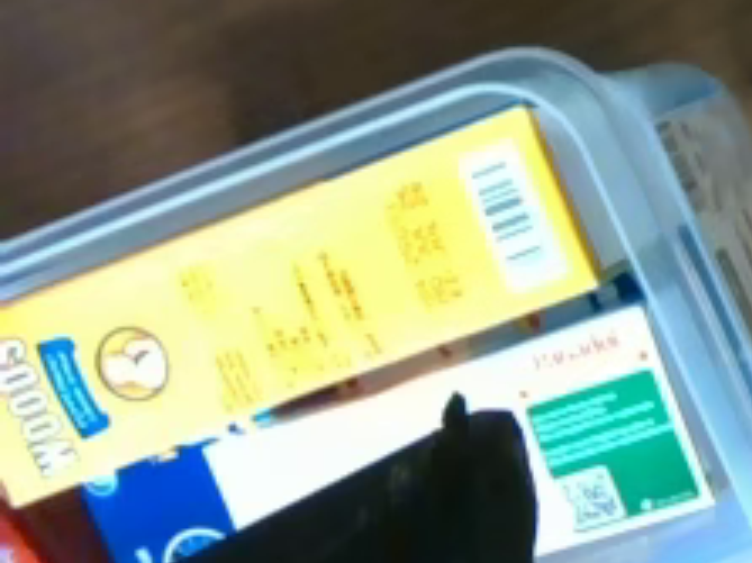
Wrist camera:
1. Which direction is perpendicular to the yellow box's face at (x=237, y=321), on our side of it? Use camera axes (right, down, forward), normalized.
(-0.54, 0.29, -0.79)
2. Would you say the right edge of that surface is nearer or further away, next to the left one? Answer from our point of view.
Nearer.
